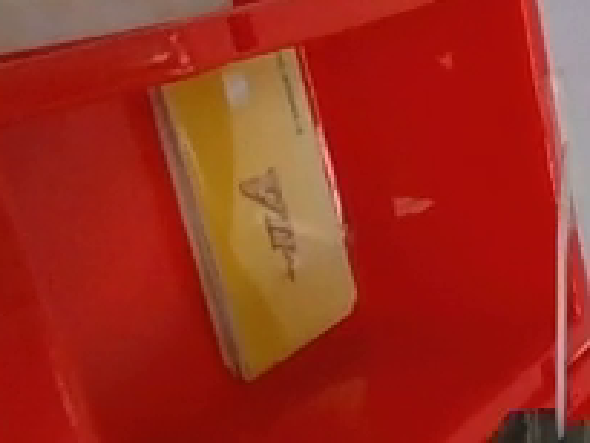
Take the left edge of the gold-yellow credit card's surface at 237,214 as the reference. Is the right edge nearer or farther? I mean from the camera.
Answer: Farther.
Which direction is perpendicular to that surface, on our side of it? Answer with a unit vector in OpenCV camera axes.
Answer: [0.75, 0.00, -0.66]
